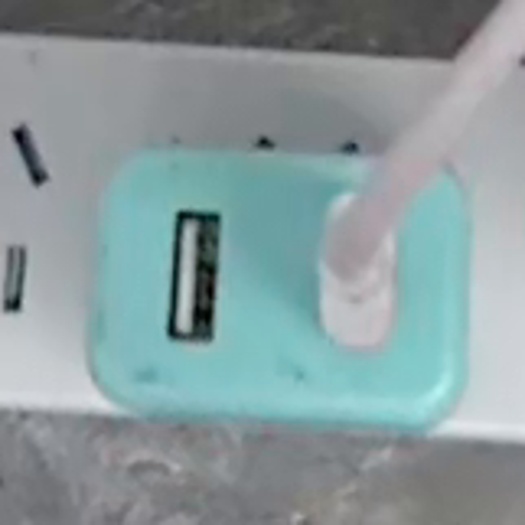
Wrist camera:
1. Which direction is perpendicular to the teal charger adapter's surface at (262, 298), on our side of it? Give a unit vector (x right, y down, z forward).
x=-0.03, y=-0.03, z=-1.00
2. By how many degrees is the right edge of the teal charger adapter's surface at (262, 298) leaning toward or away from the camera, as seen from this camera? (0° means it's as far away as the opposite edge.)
2° toward
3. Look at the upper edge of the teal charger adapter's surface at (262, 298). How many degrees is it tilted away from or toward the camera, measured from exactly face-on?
1° away
